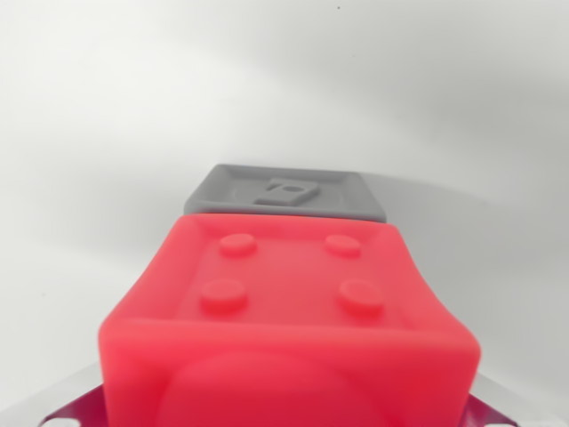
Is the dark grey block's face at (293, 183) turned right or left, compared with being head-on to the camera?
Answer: Right
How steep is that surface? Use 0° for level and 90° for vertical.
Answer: 88°
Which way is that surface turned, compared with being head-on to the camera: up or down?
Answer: Up
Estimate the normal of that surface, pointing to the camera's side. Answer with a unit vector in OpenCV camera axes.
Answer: (0.07, -0.95, -0.31)
